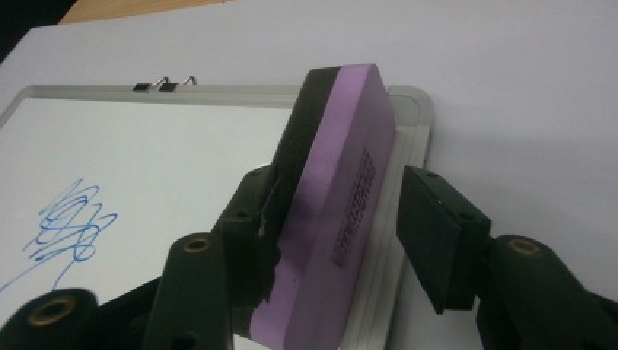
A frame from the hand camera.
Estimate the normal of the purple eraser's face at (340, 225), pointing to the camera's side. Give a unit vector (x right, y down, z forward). x=0.85, y=0.09, z=-0.52
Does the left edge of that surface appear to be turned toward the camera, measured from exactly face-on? yes
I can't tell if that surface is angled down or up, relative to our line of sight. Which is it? down
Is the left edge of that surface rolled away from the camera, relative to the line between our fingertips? no
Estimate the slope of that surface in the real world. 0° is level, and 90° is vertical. 84 deg
